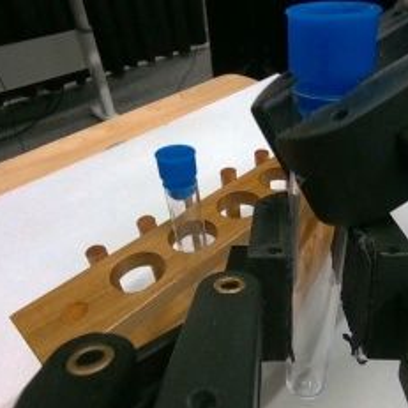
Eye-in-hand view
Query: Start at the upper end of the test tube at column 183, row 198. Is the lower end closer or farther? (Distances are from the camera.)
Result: Farther.
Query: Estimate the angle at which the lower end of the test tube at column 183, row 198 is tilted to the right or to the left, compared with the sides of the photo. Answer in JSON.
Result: {"direction": "right", "degrees": 9}
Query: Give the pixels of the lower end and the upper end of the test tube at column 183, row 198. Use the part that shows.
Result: column 191, row 251 and column 174, row 145
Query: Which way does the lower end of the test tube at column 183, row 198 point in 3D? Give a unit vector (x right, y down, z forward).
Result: (0.10, 0.82, 0.57)
